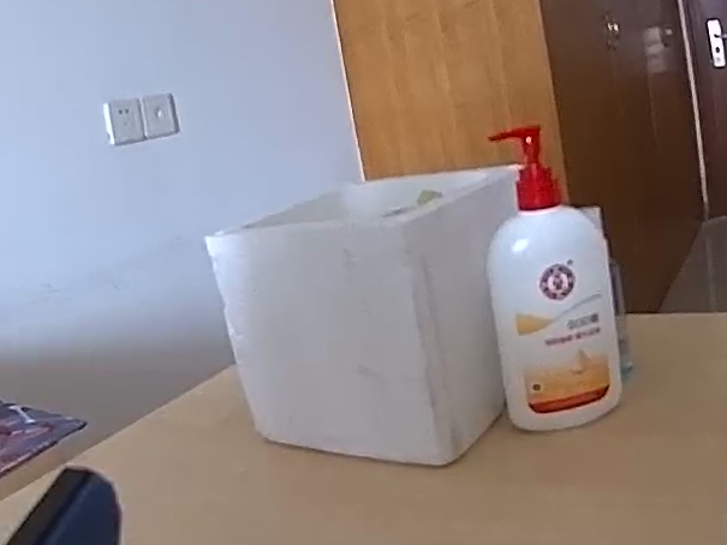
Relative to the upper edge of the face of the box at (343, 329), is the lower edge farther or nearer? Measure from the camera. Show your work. Normal (right, down, forward): [-0.56, 0.30, -0.77]
Result: farther
